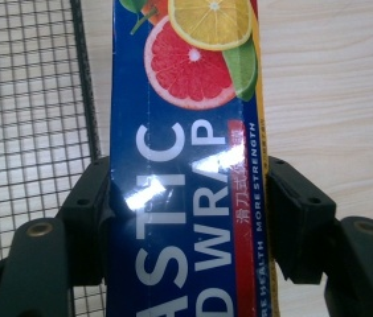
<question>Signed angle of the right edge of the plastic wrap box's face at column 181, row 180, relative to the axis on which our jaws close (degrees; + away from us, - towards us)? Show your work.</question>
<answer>Normal (right, down, forward): (0.09, -0.17, -0.98)
Line between the fingertips: (1.00, 0.00, 0.10)
Result: 0</answer>
